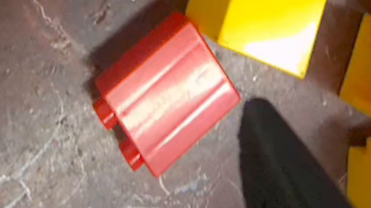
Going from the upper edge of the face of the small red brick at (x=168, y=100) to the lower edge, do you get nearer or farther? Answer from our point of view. farther
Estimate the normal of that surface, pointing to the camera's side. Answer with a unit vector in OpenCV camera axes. (0.32, 0.33, -0.89)
